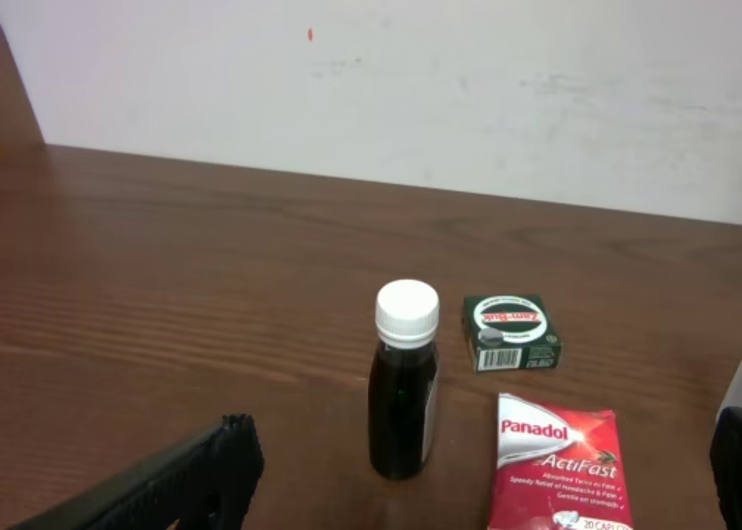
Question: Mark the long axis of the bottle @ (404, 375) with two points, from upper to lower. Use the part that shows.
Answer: (411, 280) and (397, 479)

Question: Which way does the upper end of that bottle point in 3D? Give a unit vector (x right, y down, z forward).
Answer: [0.03, -0.90, -0.43]

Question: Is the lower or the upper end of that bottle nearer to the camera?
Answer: Upper

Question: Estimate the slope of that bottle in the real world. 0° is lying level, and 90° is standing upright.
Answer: 83°

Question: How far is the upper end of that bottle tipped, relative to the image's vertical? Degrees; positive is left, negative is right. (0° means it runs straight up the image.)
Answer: -4

